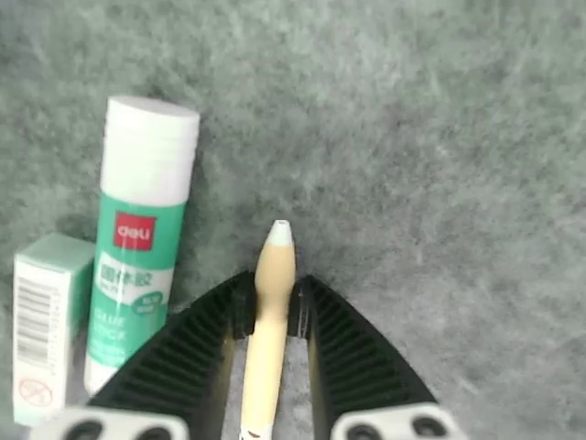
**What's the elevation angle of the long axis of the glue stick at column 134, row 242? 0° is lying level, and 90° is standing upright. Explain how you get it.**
Ends: lower column 110, row 394; upper column 157, row 100
Axis, upper to lower (right, down, forward): (-0.24, 0.94, 0.24)
Up: (-0.04, 0.32, -0.95)
Result: 5 degrees

